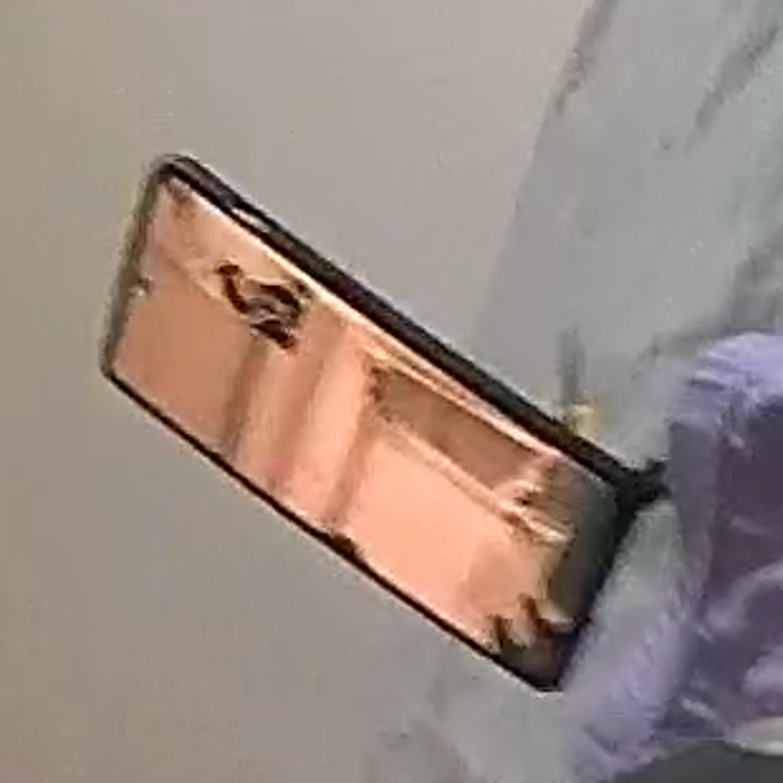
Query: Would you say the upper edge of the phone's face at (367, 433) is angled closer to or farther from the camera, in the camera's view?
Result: closer
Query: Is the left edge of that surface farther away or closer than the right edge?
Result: farther away
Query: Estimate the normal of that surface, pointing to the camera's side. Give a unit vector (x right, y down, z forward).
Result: x=-0.50, y=0.35, z=-0.79
